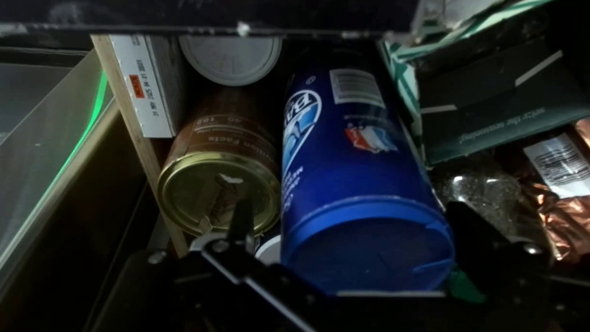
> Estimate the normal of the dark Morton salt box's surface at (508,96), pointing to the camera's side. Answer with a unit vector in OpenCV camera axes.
x=-0.33, y=-0.18, z=-0.93
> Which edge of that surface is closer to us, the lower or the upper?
Lower
